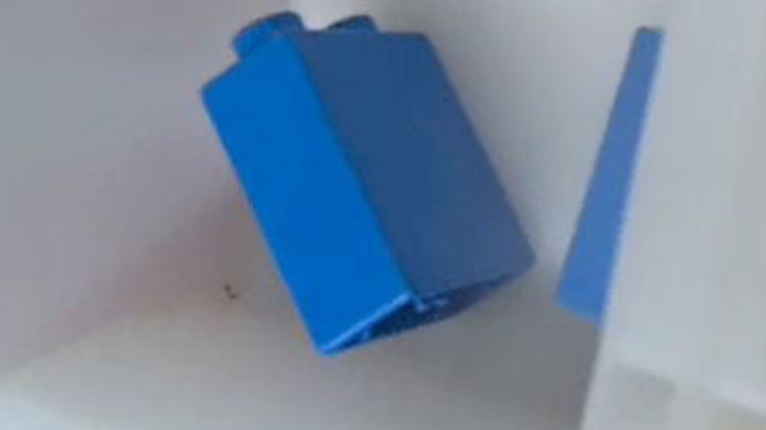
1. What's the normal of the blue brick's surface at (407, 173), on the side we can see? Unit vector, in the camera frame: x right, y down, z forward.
[0.66, -0.41, -0.64]
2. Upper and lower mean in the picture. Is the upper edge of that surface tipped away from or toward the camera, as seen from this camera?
Away
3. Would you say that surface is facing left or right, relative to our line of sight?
Right
